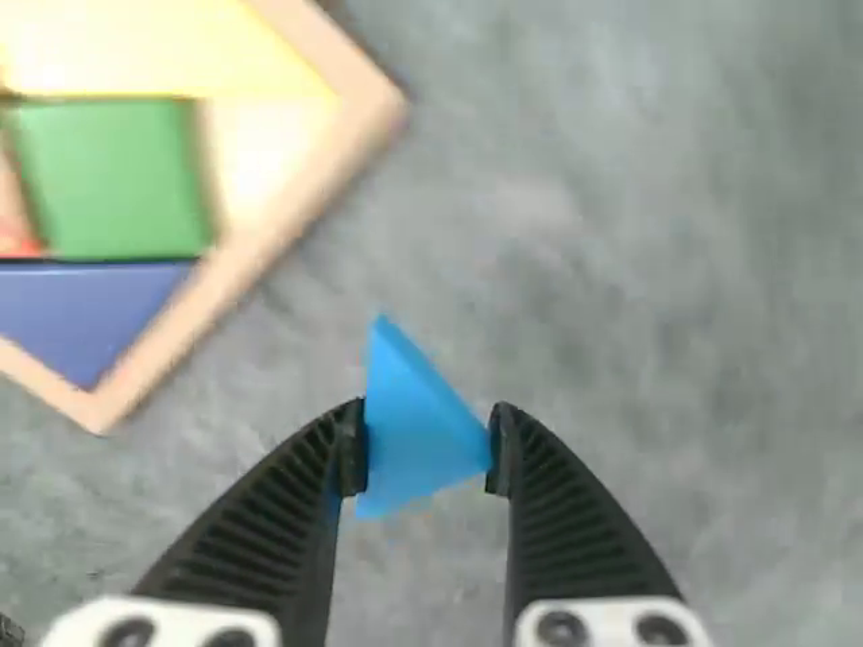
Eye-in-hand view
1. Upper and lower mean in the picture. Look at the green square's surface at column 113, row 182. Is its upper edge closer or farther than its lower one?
closer
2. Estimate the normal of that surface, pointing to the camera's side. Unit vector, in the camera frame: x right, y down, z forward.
(0.14, 0.38, -0.91)
